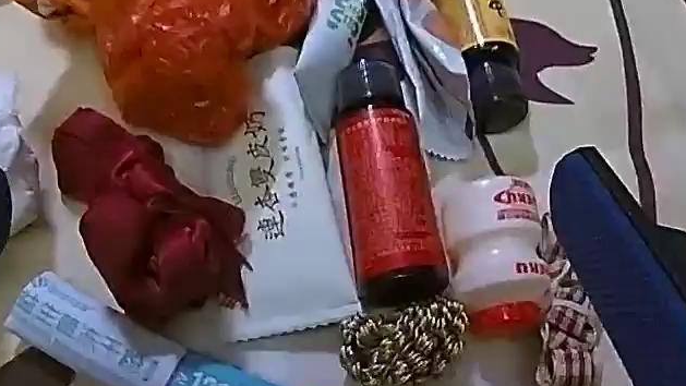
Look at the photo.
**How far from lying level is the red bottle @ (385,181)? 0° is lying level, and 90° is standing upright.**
0°

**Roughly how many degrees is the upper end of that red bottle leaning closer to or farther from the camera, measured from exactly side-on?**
farther by 30°

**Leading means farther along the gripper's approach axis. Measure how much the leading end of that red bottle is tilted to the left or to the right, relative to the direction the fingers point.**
left by 6°

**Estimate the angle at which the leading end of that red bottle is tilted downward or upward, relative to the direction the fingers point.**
up by 27°

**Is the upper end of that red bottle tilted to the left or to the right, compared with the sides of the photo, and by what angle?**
left by 13°

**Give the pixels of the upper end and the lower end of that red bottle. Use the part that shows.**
(355,59) and (412,303)

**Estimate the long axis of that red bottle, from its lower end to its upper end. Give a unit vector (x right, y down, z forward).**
x=-0.17, y=-0.87, z=0.47

